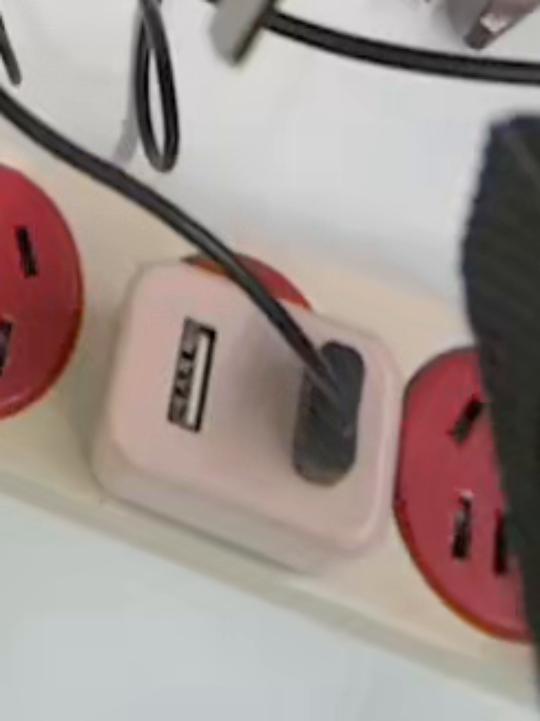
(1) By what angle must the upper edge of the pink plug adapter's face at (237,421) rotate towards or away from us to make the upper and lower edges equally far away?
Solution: turn it 4 degrees towards us
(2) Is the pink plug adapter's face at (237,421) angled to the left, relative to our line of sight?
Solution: no
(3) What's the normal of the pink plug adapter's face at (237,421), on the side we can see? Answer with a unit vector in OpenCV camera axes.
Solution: [0.17, -0.09, -0.98]
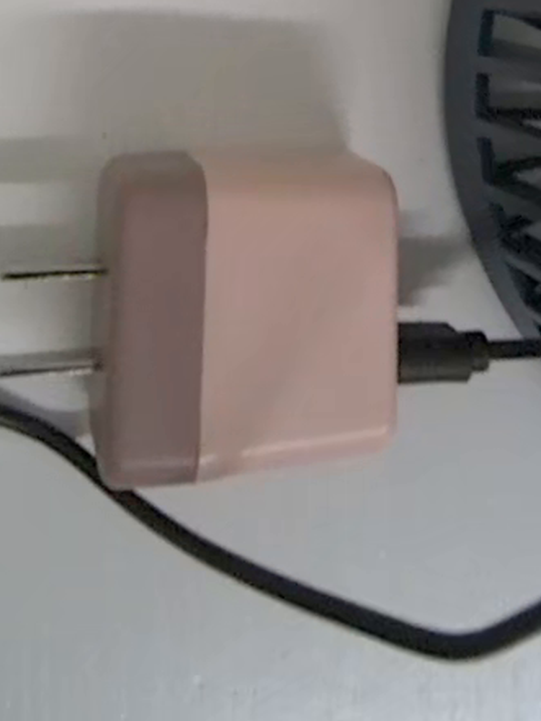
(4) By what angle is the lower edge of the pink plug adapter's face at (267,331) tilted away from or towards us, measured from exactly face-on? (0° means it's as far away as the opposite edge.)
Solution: 20 degrees away
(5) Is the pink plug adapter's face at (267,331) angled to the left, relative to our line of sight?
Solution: no
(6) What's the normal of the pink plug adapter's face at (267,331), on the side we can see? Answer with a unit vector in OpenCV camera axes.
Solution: [0.28, 0.34, -0.90]
